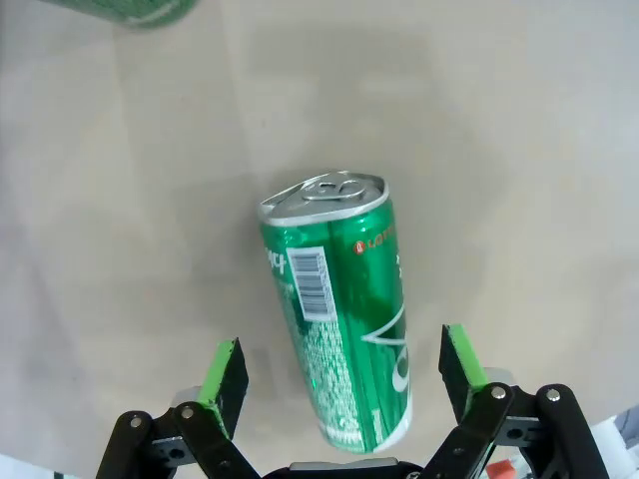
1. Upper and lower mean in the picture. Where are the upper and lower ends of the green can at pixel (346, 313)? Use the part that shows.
(323, 174) and (368, 452)
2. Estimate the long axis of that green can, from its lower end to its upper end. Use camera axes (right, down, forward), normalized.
(-0.17, -0.92, -0.36)
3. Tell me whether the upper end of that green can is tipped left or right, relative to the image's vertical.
left
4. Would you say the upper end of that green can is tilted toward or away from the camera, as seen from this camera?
toward
